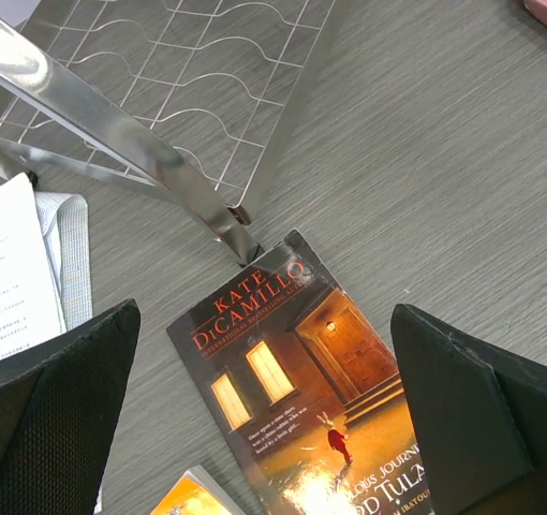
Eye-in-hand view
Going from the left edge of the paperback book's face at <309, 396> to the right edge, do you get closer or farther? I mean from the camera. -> Closer
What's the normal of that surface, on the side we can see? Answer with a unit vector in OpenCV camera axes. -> [-0.29, -0.28, -0.92]
